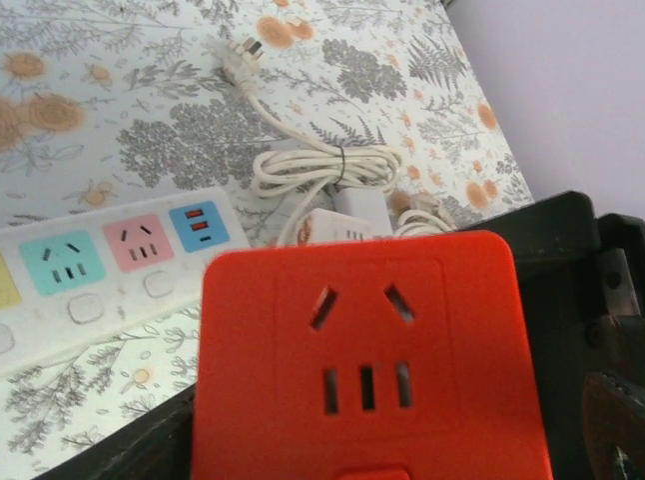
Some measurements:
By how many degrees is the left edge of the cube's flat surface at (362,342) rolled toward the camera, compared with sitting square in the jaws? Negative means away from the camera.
7
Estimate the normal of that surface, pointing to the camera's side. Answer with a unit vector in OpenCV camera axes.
(-0.08, -0.31, -0.95)
